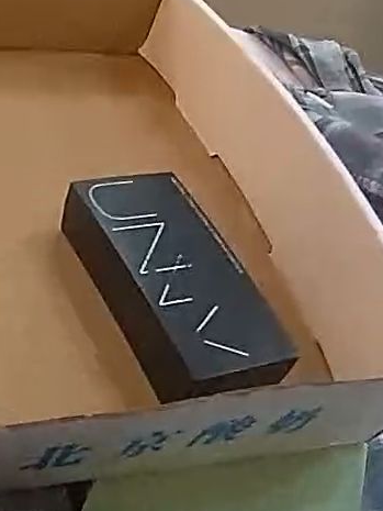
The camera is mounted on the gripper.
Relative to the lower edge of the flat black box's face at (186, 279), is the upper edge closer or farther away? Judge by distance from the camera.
farther away
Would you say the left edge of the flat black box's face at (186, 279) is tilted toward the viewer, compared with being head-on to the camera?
yes
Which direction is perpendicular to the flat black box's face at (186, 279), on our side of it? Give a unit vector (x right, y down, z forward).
[0.34, -0.67, -0.65]
